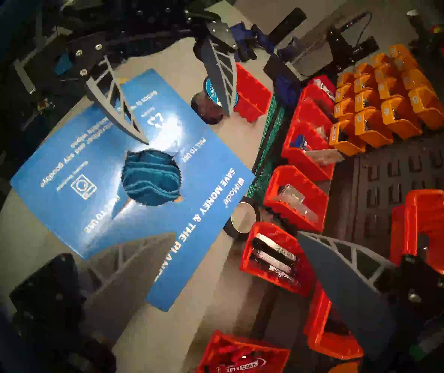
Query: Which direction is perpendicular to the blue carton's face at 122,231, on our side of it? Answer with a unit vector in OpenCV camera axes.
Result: (0.47, -0.18, -0.86)
